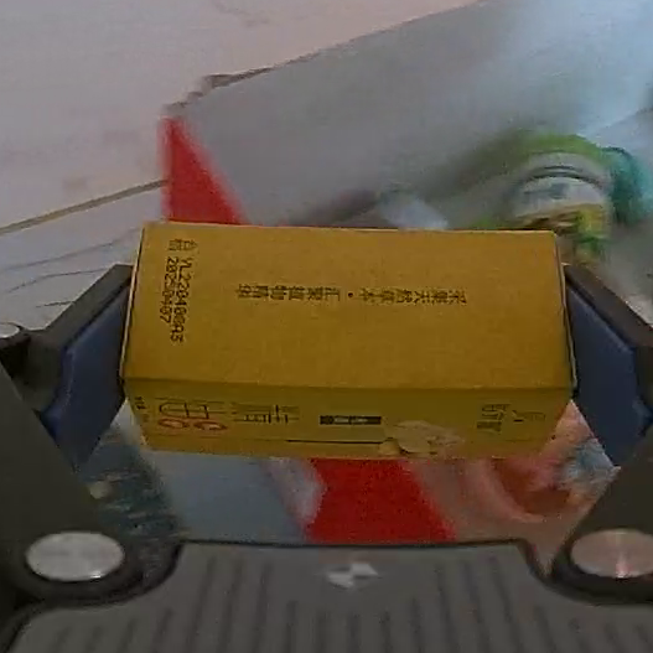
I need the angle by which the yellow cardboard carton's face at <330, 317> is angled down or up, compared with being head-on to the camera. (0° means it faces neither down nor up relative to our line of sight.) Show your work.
Normal (right, down, forward): (0.01, -0.40, -0.92)
Result: 24° up
